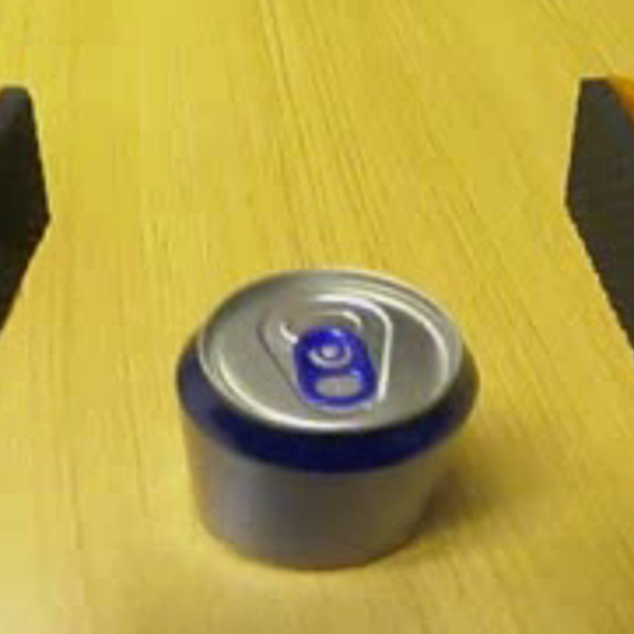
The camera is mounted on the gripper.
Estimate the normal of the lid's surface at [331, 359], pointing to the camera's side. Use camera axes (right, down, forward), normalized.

[0.07, -0.36, -0.93]

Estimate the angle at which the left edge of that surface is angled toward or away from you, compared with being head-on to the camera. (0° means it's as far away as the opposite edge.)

toward by 5 degrees

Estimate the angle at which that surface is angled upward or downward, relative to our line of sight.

up by 19 degrees

